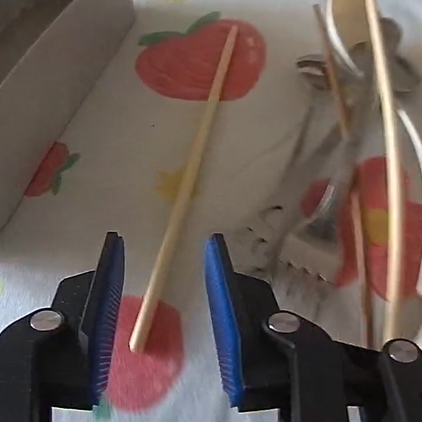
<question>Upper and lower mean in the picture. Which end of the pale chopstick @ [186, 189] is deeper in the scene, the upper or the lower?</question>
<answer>Upper.</answer>
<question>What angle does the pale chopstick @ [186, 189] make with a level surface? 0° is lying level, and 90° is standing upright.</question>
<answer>0°.</answer>
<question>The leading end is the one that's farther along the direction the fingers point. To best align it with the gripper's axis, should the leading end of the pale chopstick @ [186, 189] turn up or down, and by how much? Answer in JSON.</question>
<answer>{"turn": "down", "degrees": 41}</answer>
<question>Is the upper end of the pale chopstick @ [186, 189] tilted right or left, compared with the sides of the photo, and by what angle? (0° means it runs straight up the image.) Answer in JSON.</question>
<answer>{"direction": "right", "degrees": 17}</answer>
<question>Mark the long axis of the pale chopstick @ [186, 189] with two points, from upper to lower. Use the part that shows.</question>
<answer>[234, 25] and [133, 351]</answer>
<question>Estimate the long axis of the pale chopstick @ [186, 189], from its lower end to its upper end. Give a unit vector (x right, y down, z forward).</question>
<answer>(0.23, -0.87, 0.43)</answer>
